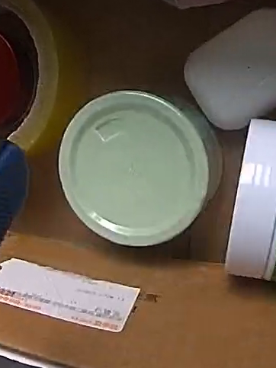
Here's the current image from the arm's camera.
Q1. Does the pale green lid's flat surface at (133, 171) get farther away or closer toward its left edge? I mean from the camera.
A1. Farther away

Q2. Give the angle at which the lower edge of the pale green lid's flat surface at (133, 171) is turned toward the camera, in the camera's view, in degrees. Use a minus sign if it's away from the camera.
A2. -8

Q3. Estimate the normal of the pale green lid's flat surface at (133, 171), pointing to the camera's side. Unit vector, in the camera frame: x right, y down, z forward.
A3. x=-0.32, y=0.16, z=-0.93

